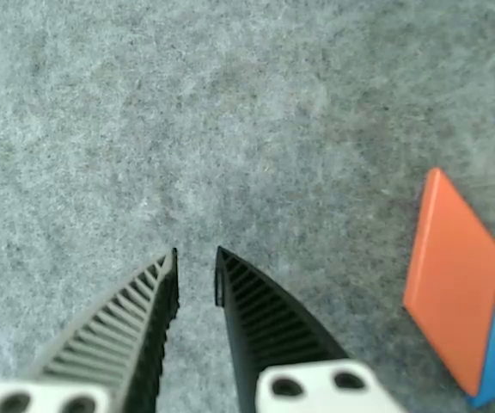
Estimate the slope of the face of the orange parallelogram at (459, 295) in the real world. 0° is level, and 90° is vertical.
1 degree

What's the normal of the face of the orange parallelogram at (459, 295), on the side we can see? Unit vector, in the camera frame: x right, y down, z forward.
[-0.13, -0.04, -0.99]

